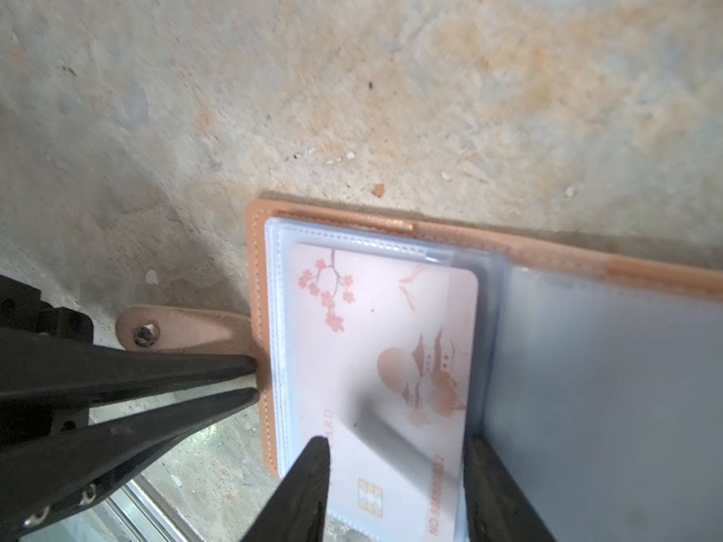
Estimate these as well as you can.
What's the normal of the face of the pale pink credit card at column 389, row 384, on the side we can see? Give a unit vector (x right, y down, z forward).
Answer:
[-0.50, 0.26, -0.83]
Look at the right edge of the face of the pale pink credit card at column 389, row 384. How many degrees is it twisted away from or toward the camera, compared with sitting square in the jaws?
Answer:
25 degrees toward the camera
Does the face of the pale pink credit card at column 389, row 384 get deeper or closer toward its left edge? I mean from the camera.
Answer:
Deeper
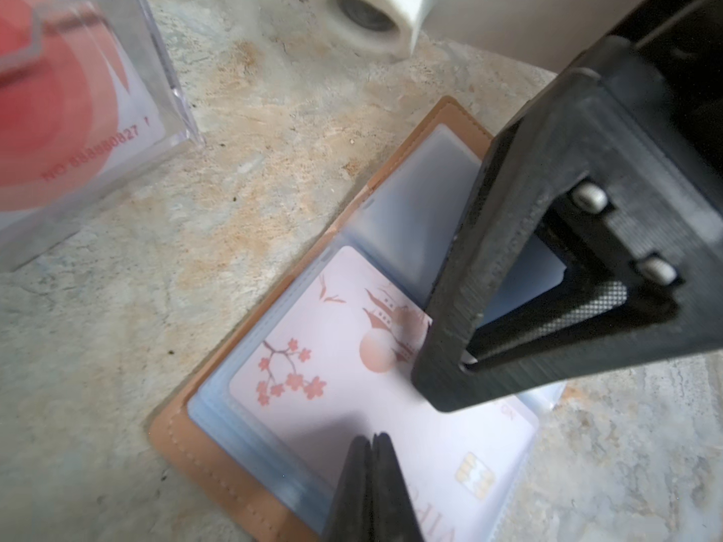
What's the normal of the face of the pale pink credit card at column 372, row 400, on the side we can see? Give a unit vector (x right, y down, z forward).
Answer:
[0.28, -0.30, -0.91]
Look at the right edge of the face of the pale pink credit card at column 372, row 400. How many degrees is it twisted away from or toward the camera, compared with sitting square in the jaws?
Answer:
18 degrees away from the camera
